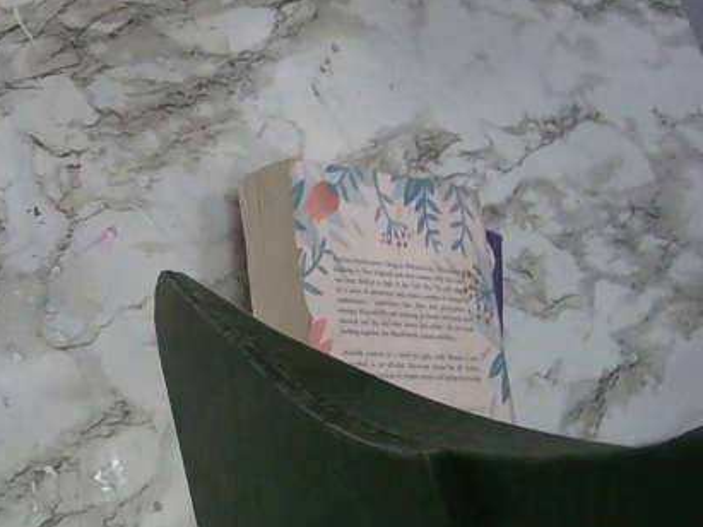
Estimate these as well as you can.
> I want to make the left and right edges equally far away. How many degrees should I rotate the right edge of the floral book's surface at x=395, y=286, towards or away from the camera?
turn it towards the camera by 50°
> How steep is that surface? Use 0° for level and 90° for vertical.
2°
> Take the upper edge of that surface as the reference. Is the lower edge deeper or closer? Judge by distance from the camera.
closer
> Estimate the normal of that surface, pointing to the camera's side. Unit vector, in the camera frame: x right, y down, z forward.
x=0.72, y=-0.19, z=-0.67
